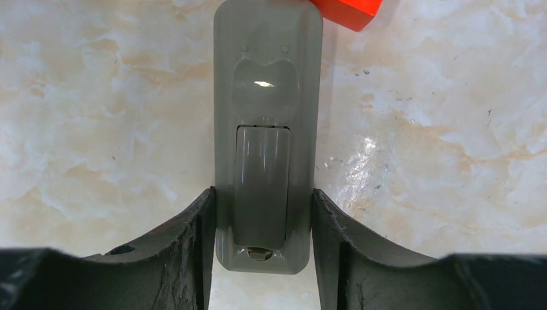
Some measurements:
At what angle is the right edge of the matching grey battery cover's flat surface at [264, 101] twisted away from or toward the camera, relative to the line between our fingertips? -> 1° toward.
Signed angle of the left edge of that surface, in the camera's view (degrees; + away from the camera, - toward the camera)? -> 2
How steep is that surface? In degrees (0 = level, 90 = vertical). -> 3°.
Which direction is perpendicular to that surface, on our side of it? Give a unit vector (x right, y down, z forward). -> (-0.01, 0.12, -0.99)
